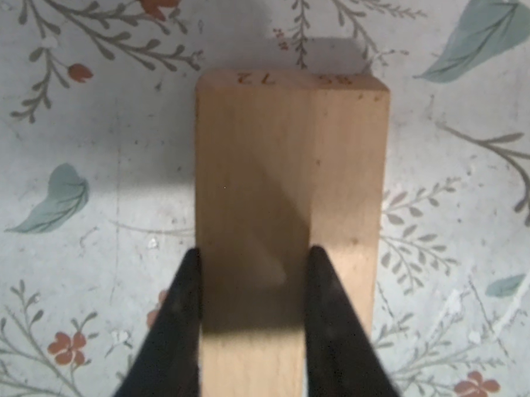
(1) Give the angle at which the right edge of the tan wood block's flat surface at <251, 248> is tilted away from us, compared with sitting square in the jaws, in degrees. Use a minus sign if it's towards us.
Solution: 2
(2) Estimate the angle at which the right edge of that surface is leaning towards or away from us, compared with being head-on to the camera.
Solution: 3° away from us
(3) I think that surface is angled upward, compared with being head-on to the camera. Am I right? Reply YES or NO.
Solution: NO
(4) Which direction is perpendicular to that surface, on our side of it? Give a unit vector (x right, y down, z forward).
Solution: (0.07, 0.50, -0.86)
